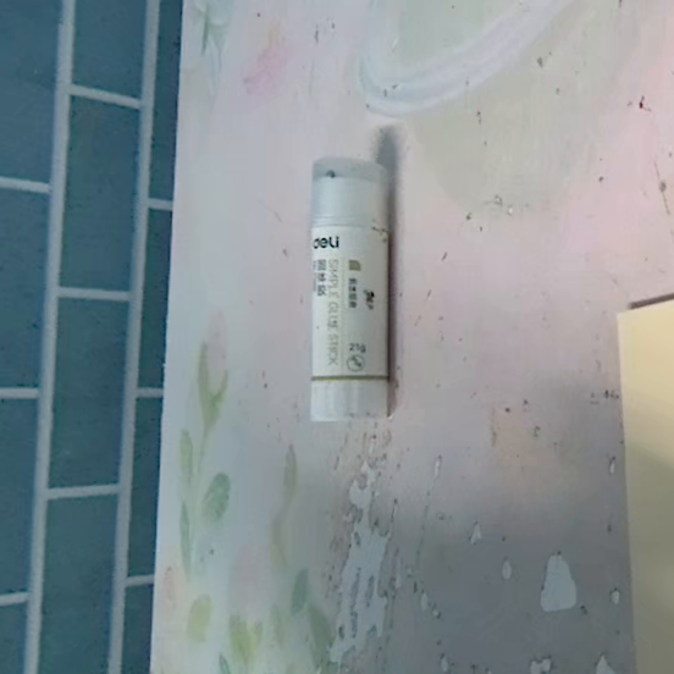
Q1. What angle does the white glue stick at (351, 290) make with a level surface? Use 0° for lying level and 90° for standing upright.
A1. 1 degree

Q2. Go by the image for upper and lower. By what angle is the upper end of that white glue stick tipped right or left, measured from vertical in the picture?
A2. 0 degrees

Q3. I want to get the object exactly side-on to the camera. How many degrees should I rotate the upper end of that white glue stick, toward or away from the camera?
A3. turn it toward the camera by 7 degrees

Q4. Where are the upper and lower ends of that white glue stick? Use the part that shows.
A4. (351, 158) and (351, 420)

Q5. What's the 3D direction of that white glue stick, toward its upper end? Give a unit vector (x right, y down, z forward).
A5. (0.01, -1.00, 0.07)

